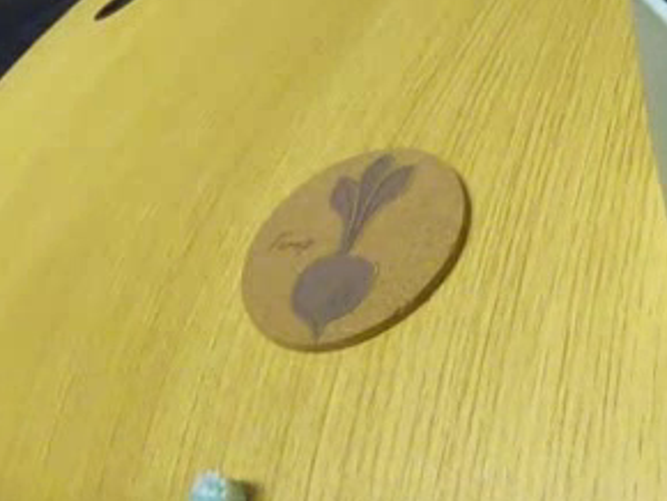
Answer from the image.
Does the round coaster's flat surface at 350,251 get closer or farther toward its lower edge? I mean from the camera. Closer
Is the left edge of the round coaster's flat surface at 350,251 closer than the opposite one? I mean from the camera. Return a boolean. False
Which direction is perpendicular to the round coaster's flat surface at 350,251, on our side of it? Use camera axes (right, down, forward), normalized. [-0.47, -0.58, -0.67]
